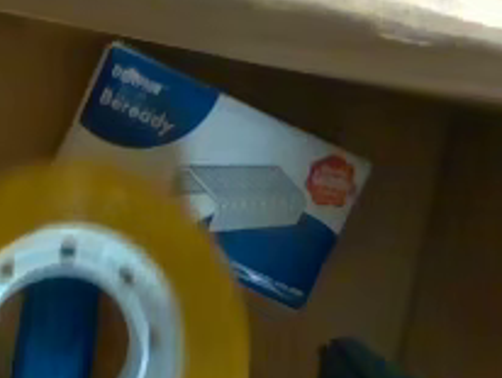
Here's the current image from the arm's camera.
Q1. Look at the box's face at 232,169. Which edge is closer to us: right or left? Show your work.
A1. Normal (right, down, forward): [0.21, 0.24, -0.95]
Result: Left

